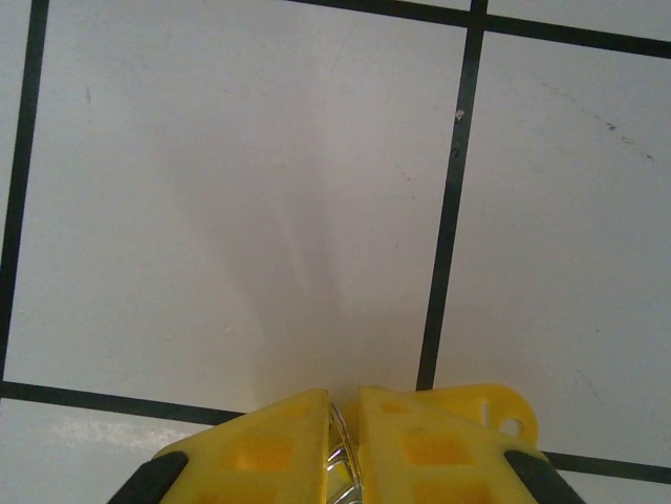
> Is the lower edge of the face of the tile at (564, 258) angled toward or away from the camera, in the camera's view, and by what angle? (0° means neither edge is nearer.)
Away by 2 degrees.
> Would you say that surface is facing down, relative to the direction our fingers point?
Nope.
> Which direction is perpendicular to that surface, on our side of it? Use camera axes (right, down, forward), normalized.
(0.02, 0.01, -1.00)
